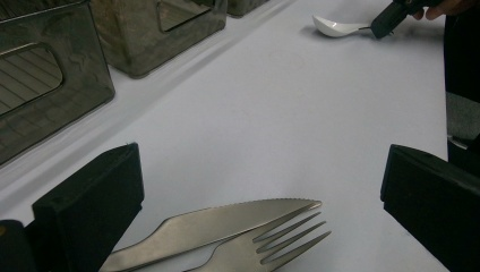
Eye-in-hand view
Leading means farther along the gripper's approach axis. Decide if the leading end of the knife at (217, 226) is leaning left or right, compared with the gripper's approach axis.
right

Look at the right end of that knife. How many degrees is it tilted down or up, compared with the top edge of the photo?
17 degrees up

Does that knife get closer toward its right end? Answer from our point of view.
no

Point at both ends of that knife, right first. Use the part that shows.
(318, 195) and (99, 262)

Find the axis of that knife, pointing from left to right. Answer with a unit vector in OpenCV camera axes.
[0.94, -0.19, 0.29]

